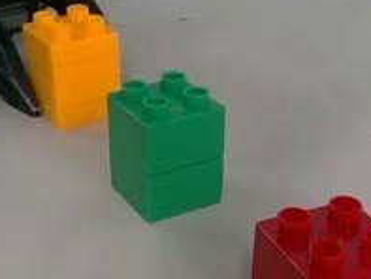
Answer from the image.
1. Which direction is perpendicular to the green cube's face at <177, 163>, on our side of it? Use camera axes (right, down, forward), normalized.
[0.51, 0.38, -0.77]
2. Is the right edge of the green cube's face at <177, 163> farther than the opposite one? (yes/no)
yes
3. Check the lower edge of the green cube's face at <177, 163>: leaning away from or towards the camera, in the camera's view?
away from the camera
